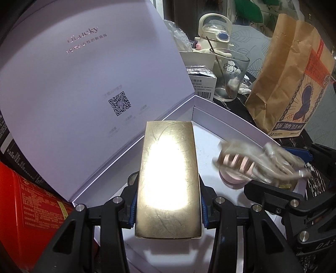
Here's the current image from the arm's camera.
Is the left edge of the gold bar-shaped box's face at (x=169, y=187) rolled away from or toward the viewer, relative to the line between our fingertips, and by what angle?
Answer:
0°
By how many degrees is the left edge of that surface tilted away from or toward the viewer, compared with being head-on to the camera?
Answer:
Toward by 1°
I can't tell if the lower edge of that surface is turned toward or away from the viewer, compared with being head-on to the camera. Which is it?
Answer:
Toward
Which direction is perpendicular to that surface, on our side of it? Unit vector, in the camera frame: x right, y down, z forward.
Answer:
x=0.01, y=-0.54, z=-0.84
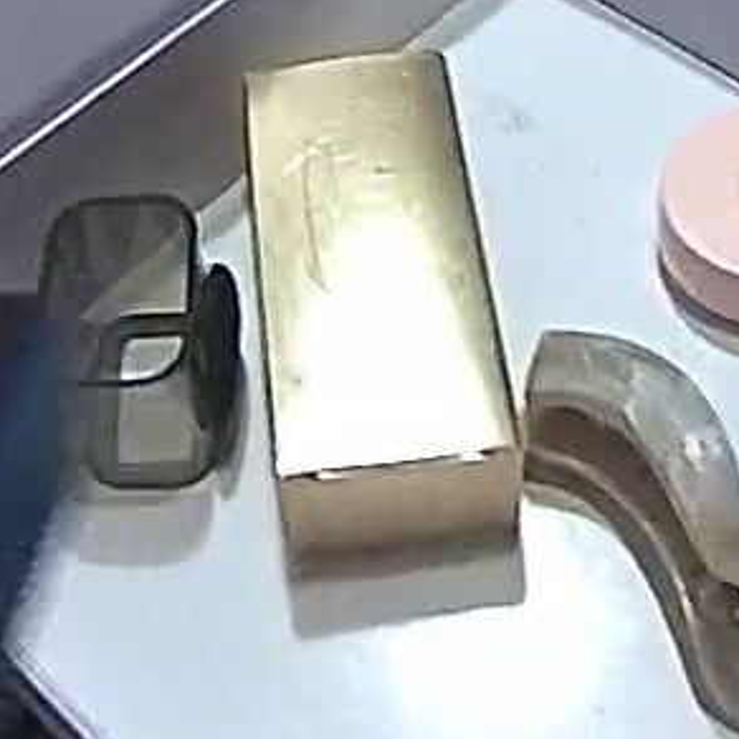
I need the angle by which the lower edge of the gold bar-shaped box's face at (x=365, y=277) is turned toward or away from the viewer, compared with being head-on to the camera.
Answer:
Toward by 35°
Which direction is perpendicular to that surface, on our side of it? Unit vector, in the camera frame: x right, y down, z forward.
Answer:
x=-0.05, y=-0.52, z=-0.85
